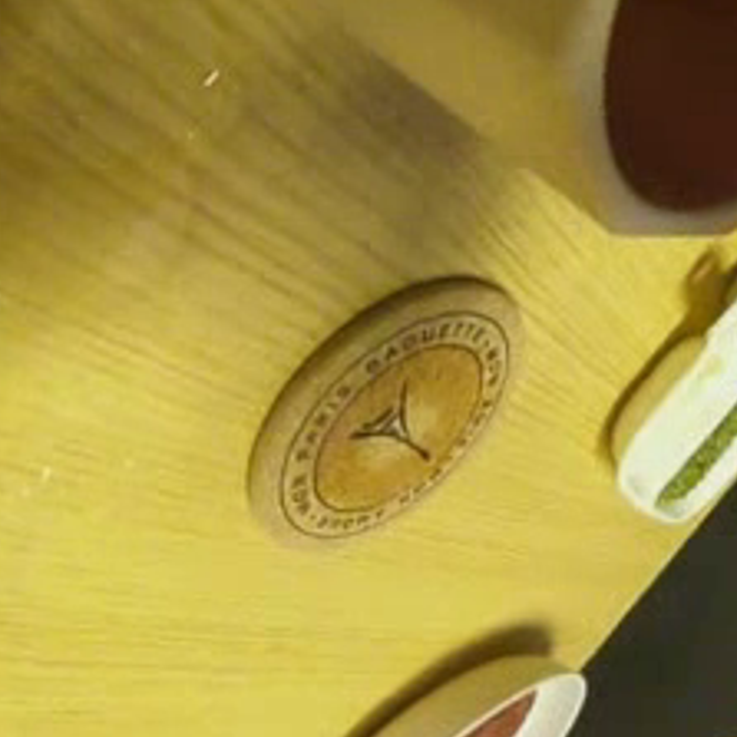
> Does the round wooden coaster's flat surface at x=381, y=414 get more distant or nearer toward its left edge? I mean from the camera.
Nearer.
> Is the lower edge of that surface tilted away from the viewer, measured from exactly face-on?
Yes.
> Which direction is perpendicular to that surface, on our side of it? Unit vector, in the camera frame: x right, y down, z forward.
(0.61, 0.48, -0.63)
